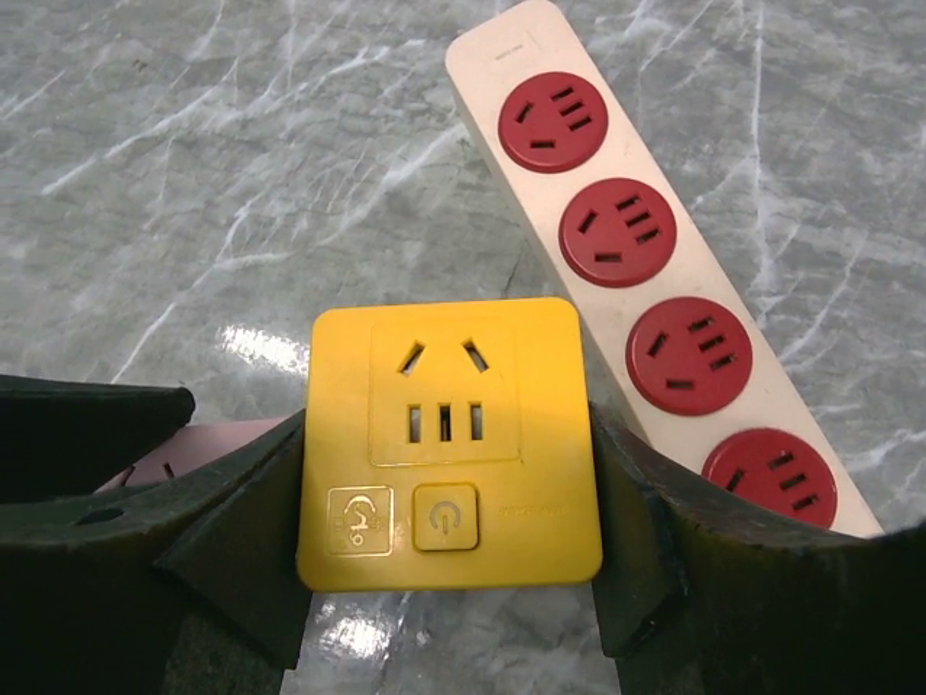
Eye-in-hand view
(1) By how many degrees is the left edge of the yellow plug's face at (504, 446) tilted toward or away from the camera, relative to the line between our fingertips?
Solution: 4 deg away
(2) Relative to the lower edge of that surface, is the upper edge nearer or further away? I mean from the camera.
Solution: further away
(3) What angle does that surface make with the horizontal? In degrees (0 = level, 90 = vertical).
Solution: 8 deg
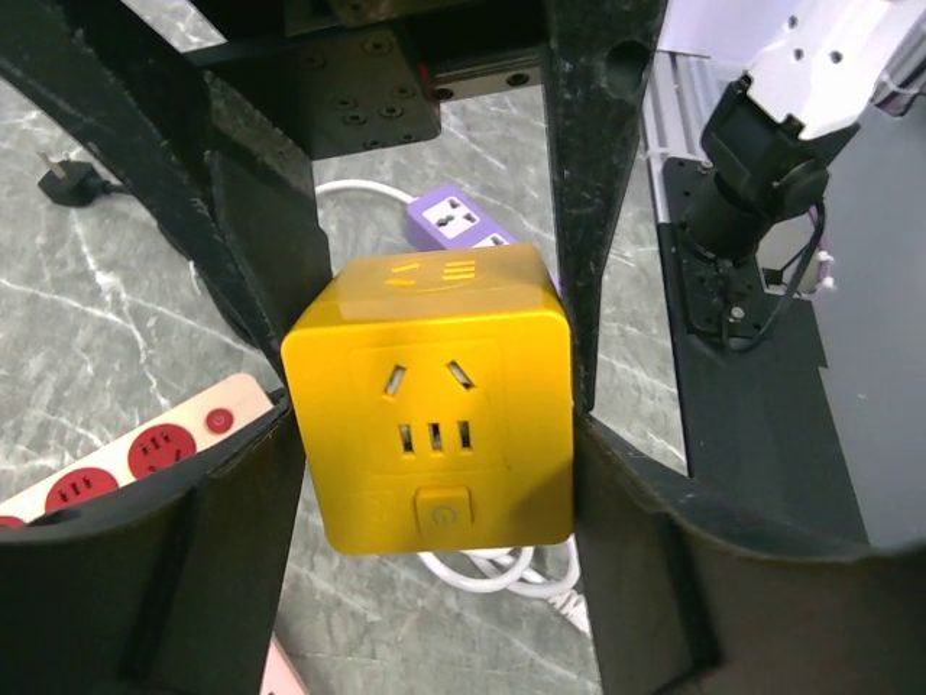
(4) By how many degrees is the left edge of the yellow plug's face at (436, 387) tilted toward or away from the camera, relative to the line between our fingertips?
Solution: 2 deg away
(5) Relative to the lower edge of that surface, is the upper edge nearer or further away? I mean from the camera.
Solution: nearer
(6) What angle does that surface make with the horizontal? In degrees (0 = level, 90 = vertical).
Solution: 54 deg
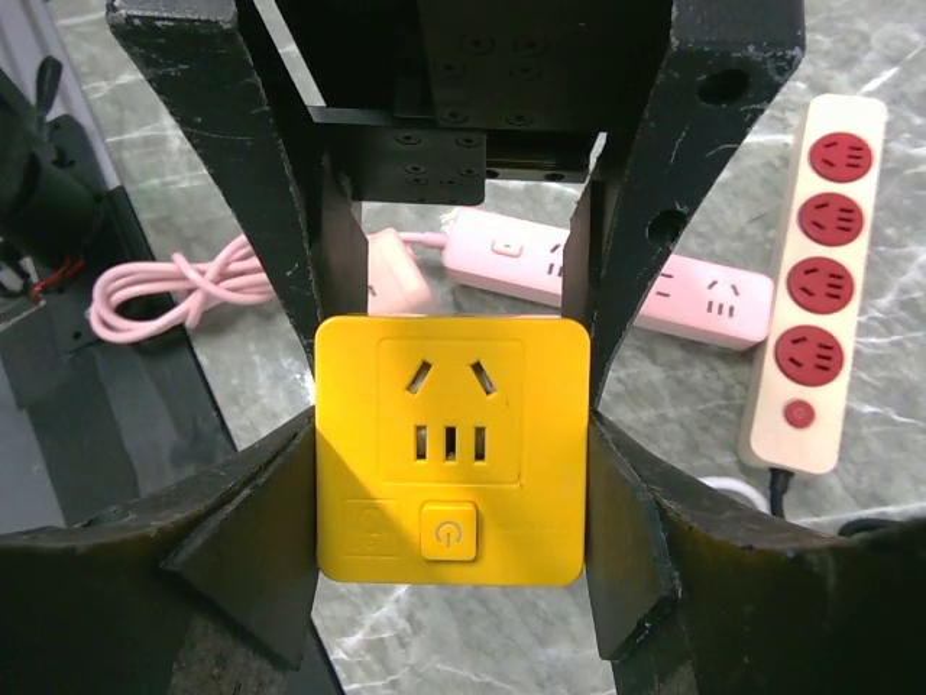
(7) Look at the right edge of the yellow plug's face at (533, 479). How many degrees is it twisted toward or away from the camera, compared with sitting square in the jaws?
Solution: 0 deg
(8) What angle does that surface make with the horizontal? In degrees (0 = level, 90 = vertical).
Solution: 15 deg
